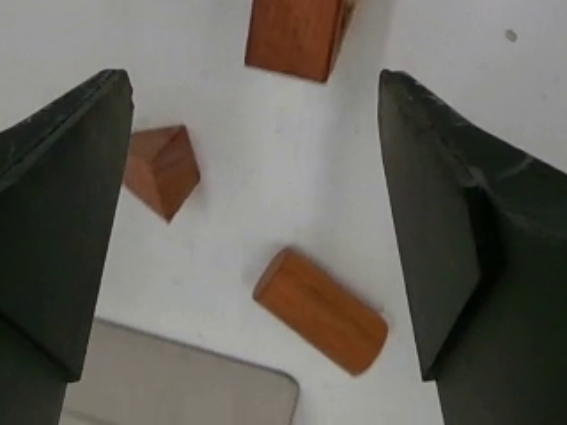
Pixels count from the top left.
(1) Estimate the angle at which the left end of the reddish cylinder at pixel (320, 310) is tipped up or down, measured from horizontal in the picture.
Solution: 39 degrees up.
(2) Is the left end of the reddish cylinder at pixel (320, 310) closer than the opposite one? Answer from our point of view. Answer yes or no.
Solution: Yes.
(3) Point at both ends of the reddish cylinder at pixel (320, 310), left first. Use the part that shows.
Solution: (267, 266) and (377, 355)
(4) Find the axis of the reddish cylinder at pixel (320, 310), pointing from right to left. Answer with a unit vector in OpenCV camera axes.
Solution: (-0.78, -0.61, -0.14)
